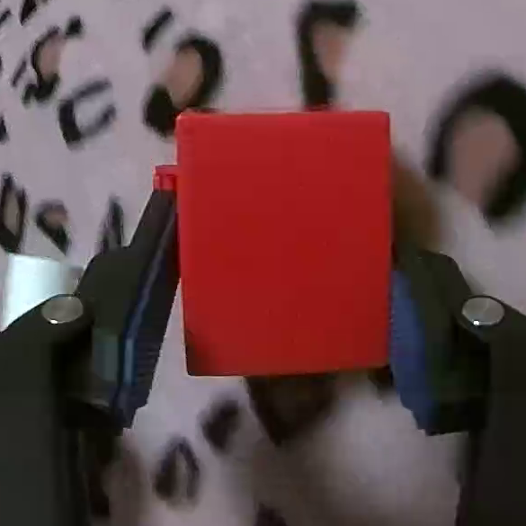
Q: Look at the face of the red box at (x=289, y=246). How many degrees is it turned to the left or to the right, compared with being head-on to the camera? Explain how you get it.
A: Normal (right, down, forward): [-0.04, 0.23, -0.97]
Result: 0°
